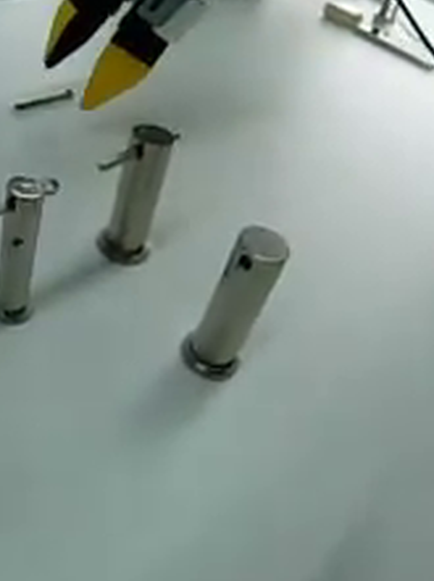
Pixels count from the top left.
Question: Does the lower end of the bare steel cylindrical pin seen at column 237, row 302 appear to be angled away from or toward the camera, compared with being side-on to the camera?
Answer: away

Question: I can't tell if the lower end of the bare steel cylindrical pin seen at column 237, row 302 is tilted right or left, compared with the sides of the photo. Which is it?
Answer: left

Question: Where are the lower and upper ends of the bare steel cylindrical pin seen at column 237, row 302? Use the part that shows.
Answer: column 200, row 374 and column 271, row 229

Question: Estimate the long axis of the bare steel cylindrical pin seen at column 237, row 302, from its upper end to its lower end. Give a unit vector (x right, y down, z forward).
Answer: x=-0.30, y=0.69, z=0.66

